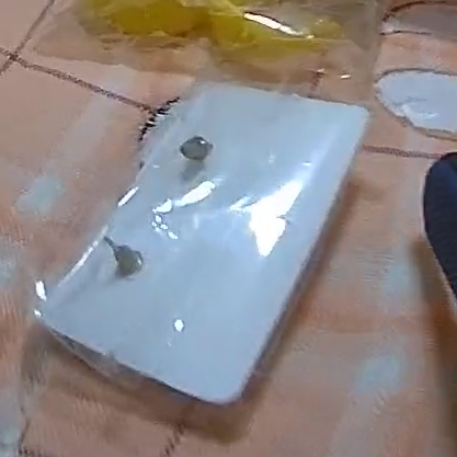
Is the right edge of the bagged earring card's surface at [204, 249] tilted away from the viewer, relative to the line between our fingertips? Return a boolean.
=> False
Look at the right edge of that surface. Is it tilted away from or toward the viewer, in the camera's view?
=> Toward.
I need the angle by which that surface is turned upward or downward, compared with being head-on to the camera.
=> Up by 29°.
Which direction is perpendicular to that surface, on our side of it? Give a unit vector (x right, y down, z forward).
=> [-0.21, -0.50, -0.84]
